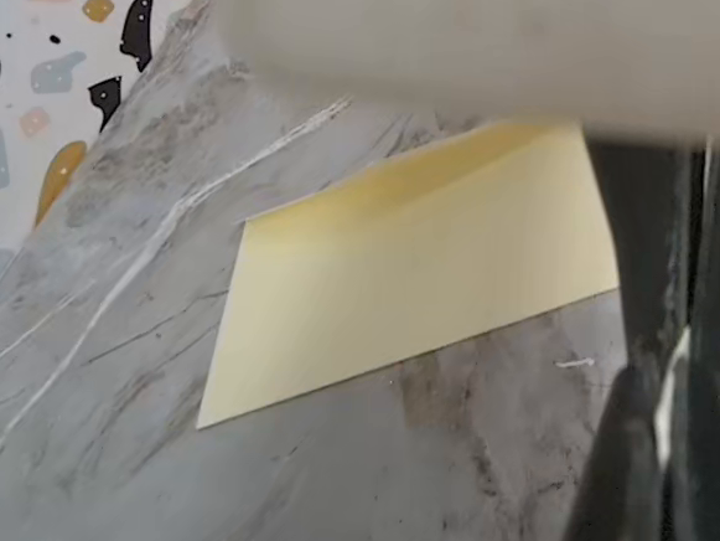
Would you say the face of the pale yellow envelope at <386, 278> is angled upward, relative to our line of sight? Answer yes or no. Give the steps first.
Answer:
Normal (right, down, forward): x=-0.53, y=-0.47, z=-0.71
Result: yes
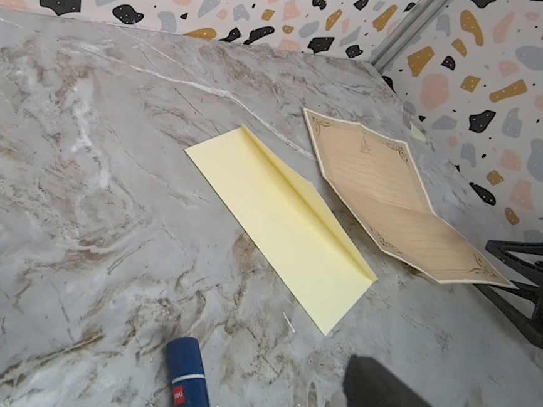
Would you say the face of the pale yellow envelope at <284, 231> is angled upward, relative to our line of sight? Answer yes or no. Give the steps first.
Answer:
Normal (right, down, forward): x=0.56, y=-0.55, z=-0.62
Result: yes
